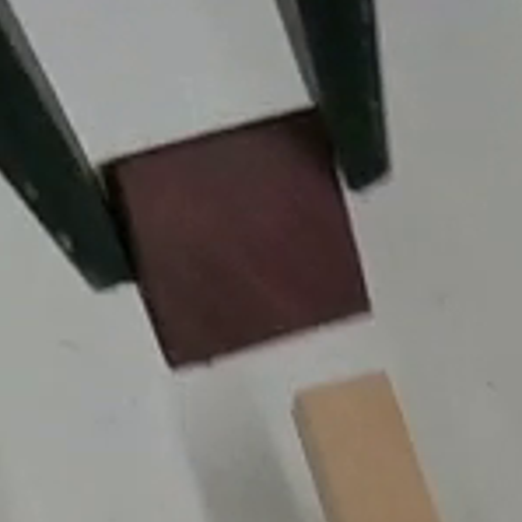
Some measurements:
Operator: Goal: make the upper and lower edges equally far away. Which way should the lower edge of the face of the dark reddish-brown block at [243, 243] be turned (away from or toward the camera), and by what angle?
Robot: turn it 1° away from the camera
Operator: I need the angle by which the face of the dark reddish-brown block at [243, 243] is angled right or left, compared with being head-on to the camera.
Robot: 6° right
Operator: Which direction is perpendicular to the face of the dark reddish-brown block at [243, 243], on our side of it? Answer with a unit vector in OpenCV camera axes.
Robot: (0.11, -0.01, -0.99)
